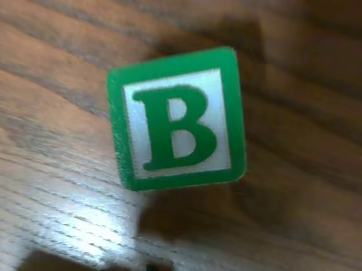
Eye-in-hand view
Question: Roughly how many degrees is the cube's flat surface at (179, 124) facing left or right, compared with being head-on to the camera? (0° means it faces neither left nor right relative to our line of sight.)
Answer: 1 deg left

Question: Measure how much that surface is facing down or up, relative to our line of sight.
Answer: 1 deg down

